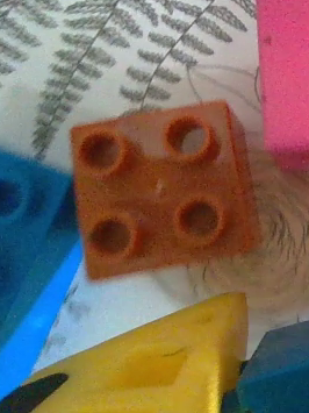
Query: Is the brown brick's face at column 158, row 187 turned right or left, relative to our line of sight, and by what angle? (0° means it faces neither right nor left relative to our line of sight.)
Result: 18 deg left.
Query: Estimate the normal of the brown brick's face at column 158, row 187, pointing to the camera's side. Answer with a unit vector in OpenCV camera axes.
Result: [-0.32, -0.01, -0.95]
